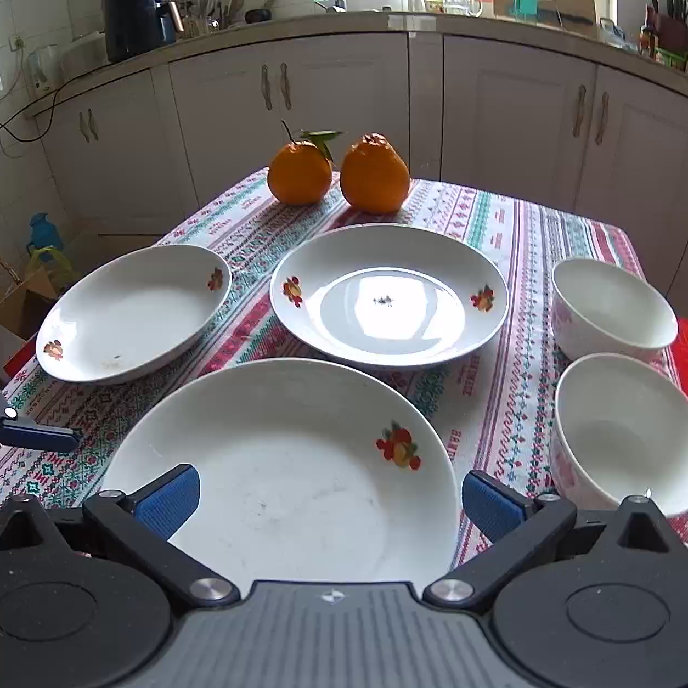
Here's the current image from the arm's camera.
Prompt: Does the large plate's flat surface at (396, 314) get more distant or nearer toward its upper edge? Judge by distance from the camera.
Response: More distant

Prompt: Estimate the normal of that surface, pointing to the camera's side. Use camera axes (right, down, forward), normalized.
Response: (-0.07, -0.73, -0.68)

